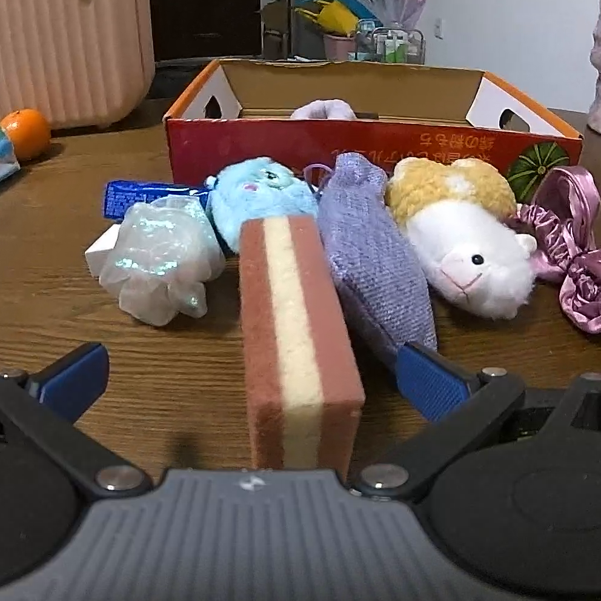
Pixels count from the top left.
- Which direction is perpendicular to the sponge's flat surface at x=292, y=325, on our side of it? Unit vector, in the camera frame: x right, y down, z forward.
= x=-0.02, y=-0.73, z=-0.69
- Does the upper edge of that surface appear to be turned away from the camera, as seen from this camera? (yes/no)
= Yes.
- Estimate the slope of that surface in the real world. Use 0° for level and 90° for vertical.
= 4 deg.
